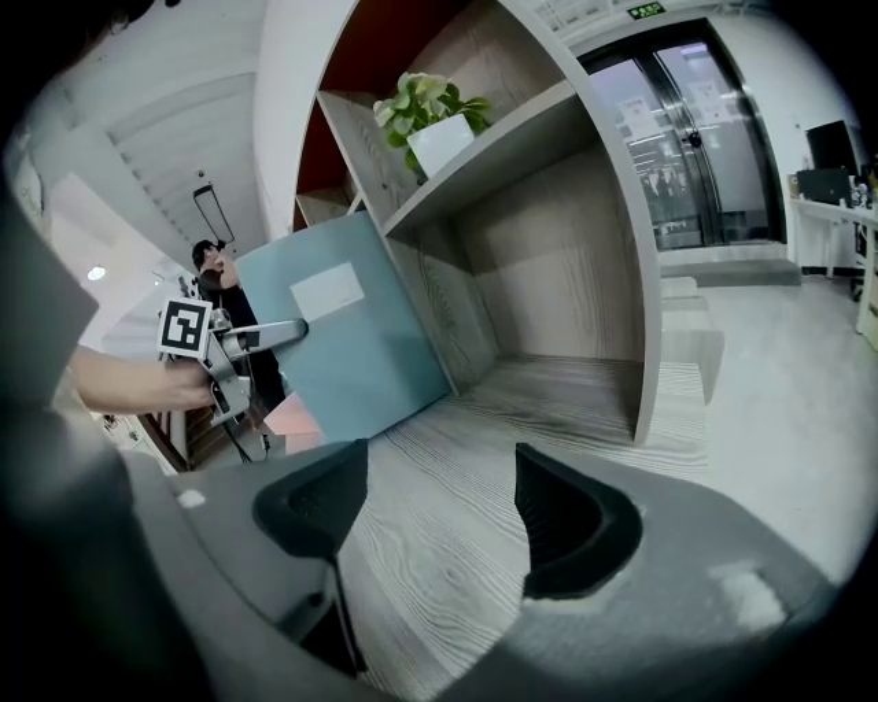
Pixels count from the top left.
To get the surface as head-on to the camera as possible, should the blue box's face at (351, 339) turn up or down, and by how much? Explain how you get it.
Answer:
Normal (right, down, forward): [0.38, 0.15, -0.91]
Result: turn it 6 deg up
